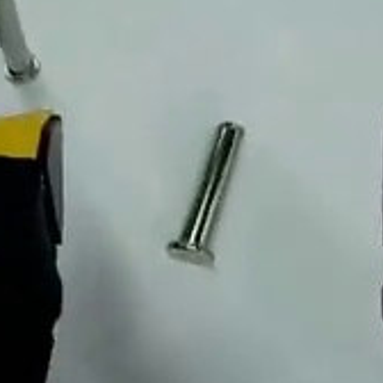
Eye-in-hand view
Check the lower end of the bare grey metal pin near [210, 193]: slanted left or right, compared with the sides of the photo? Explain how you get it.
Ends: lower [187, 261]; upper [233, 123]
Result: Left.

